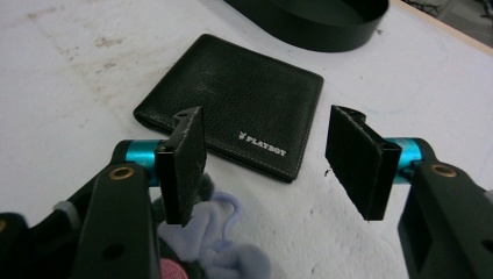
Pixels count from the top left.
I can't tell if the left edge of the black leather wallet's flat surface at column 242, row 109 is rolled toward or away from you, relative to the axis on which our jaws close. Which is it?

toward me

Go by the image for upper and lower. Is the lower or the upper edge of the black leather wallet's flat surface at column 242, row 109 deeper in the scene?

the upper edge

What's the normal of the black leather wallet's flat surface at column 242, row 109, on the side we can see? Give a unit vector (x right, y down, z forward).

(0.15, -0.52, -0.84)

